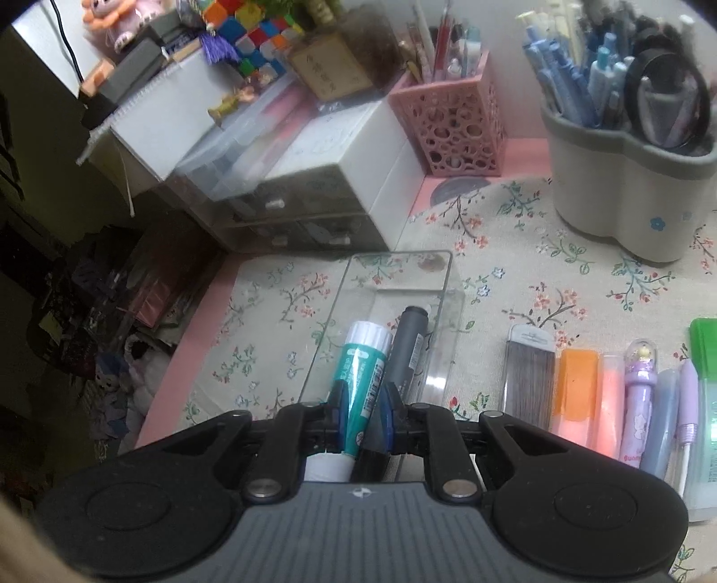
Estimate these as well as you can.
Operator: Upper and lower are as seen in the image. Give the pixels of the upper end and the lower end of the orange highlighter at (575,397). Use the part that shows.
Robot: (577,348) and (570,446)
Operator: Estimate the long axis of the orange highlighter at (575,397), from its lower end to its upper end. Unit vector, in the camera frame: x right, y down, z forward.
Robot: x=0.27, y=-0.84, z=0.47
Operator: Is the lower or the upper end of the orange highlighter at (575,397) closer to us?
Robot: The lower end
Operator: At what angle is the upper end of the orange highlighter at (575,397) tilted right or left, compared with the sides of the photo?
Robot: 4° right
